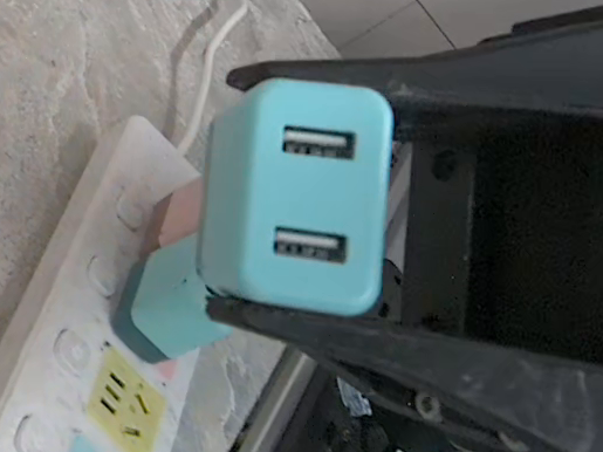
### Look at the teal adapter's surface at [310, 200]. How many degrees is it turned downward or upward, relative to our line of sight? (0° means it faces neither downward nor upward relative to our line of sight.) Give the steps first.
Normal (right, down, forward): (0.25, -0.03, -0.97)
Result: 4 deg up.

